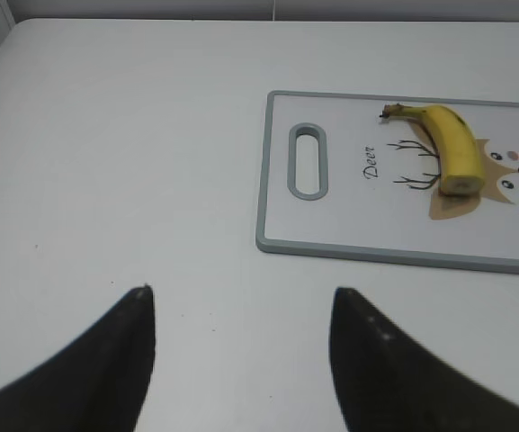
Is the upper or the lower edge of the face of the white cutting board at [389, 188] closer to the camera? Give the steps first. Normal (right, down, forward): (0.02, -0.61, -0.79)
Result: lower
